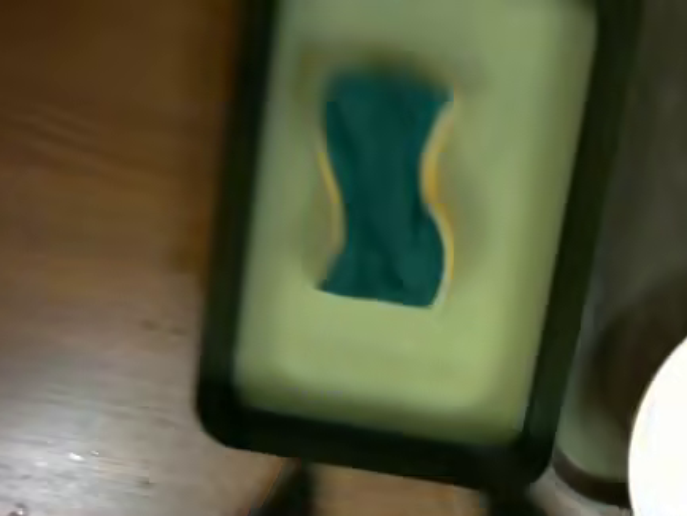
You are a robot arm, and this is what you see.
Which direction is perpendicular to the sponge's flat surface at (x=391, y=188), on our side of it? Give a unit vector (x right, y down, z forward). x=-0.19, y=0.06, z=-0.98
